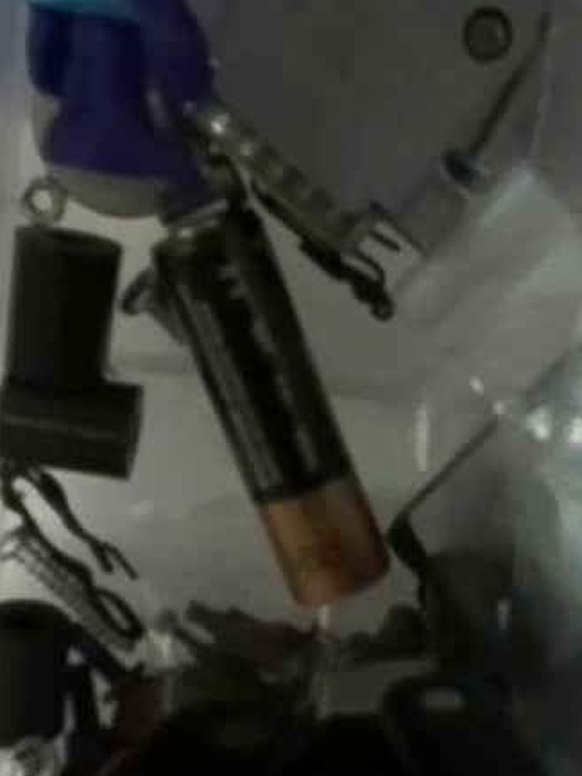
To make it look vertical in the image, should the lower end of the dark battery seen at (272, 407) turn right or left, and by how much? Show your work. Ends: lower (351, 596); upper (189, 208)
Result: turn it 23° left
